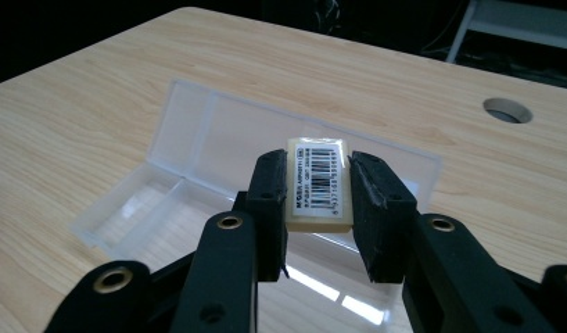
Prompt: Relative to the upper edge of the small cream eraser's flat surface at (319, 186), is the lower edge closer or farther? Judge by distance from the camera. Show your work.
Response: Normal (right, down, forward): x=-0.02, y=-0.56, z=-0.83
Result: closer

